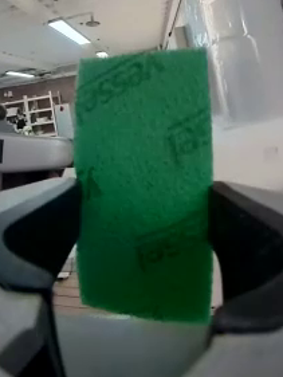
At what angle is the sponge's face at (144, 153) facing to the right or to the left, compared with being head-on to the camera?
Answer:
1 degree to the left.
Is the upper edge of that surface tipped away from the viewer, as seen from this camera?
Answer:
No.
